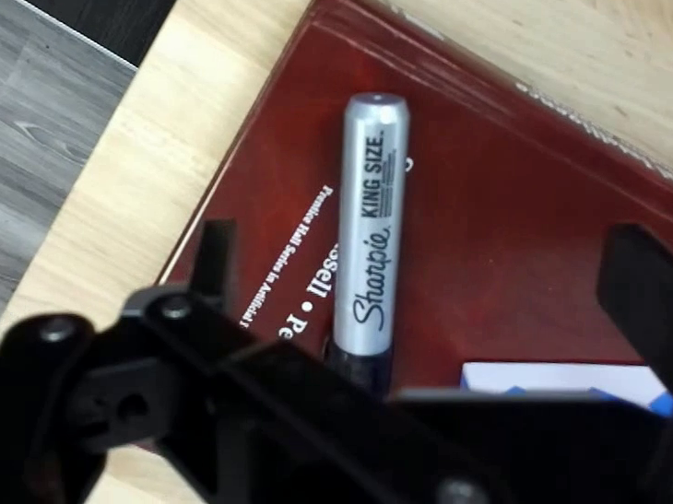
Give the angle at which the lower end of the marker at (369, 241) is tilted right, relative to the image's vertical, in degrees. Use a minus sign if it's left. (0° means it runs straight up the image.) -3
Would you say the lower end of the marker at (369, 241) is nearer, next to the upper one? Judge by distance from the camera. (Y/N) N
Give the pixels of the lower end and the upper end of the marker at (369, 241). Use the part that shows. (361, 395) and (377, 93)
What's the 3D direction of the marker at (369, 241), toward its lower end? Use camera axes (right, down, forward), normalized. [-0.04, 0.89, 0.45]
